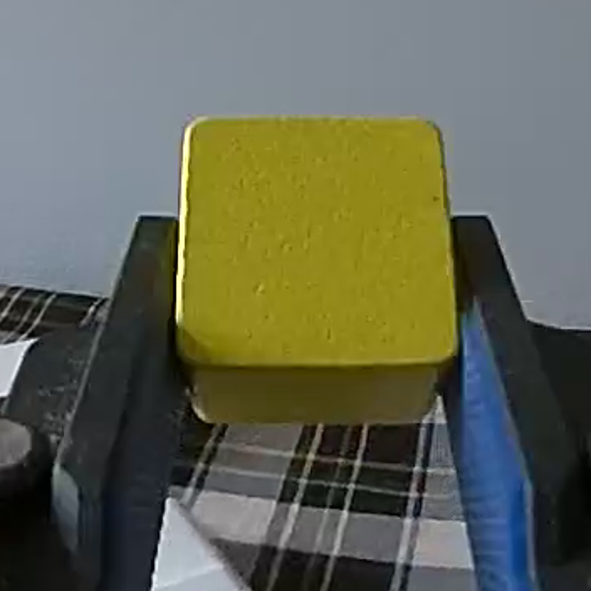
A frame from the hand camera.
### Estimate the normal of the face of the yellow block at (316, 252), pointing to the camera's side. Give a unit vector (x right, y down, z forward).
x=0.02, y=-0.37, z=-0.93

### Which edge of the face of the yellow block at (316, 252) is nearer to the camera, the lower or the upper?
The lower edge.

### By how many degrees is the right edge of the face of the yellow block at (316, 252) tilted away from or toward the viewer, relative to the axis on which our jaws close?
1 degree away from the viewer.

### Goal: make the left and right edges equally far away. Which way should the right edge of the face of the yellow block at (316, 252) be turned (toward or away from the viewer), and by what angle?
Turn it 2 degrees toward the viewer.

